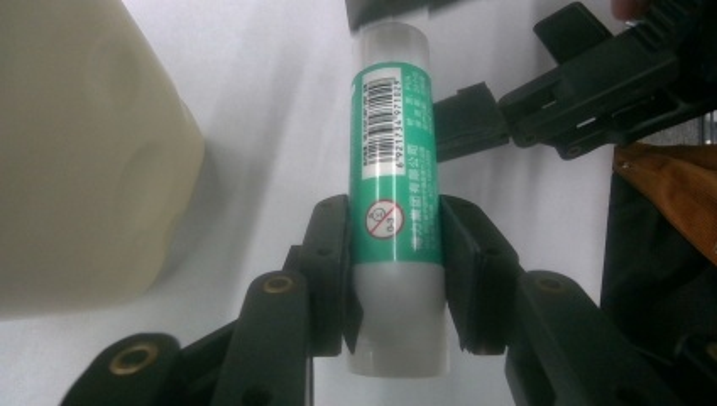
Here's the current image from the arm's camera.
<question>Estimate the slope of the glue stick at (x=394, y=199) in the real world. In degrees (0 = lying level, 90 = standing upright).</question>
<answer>4°</answer>
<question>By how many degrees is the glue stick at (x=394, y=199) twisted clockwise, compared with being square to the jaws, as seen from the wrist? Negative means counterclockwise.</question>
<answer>0</answer>
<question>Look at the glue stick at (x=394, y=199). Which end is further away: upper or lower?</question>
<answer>the upper end</answer>
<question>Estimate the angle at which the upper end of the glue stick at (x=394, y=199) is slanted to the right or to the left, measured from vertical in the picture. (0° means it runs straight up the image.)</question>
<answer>2° to the left</answer>
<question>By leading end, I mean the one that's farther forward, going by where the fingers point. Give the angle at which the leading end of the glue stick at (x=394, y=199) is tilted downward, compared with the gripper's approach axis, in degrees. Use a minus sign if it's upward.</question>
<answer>-54</answer>
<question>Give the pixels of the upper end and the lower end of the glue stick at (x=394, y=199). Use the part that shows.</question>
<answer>(x=389, y=22) and (x=399, y=375)</answer>
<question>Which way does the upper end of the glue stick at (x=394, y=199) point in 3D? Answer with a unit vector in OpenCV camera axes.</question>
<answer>[0.01, -0.95, 0.32]</answer>
